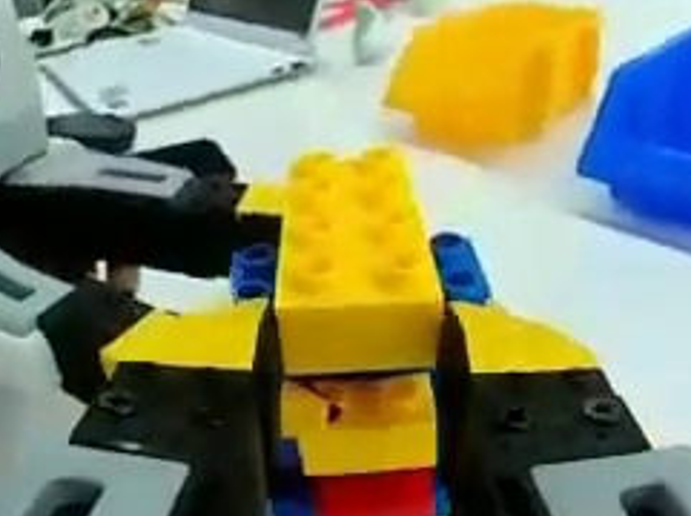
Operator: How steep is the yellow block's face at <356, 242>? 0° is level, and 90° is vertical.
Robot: 5 degrees
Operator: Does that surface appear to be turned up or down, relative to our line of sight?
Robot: up
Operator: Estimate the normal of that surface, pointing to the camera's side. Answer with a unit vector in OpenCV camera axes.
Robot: (-0.07, -0.79, -0.62)
